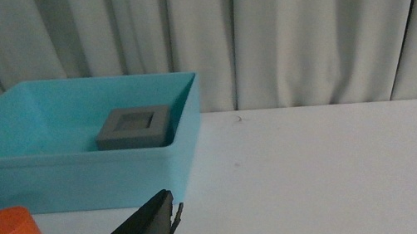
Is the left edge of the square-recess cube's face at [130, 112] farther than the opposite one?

yes

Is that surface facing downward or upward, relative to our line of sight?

up

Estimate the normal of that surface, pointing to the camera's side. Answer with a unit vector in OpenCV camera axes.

(-0.09, -0.85, -0.51)

